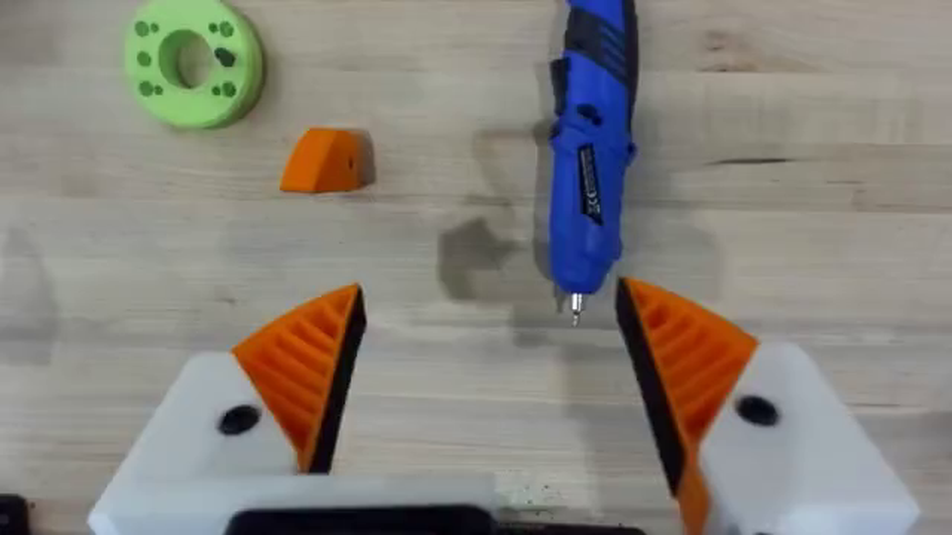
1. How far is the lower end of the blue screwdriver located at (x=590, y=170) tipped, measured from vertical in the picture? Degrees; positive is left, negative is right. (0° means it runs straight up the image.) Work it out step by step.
Ends: lower (x=576, y=325); upper (x=605, y=0)
Result: 5
